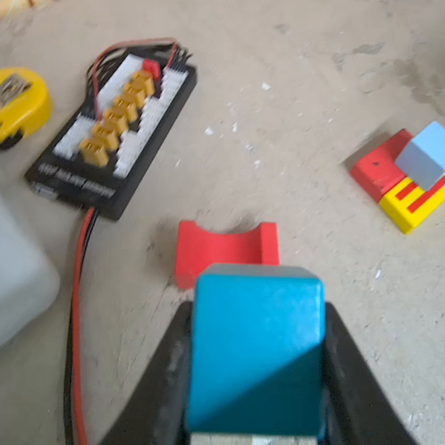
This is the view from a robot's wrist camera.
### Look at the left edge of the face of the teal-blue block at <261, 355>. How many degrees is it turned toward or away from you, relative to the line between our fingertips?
toward by 1 degree

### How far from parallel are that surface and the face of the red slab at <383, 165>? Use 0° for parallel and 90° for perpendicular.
25 degrees

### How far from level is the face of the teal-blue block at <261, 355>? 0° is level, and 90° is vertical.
26 degrees

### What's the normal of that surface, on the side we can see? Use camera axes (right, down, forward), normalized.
x=-0.06, y=0.02, z=-1.00

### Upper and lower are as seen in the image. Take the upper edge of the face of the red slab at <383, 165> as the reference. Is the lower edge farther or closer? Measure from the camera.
closer

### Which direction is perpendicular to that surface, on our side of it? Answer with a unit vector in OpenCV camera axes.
x=0.00, y=-0.40, z=-0.92

